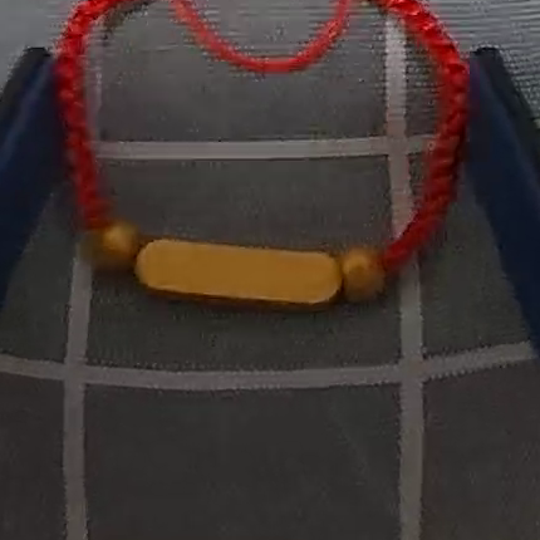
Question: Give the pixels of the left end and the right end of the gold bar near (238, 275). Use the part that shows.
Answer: (135, 263) and (341, 282)

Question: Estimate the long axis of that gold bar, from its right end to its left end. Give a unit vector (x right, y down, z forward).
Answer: (-1.00, -0.08, 0.05)

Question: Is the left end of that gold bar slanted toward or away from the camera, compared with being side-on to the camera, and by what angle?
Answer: away by 5°

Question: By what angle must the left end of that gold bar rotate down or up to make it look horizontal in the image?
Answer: turn it down by 5°

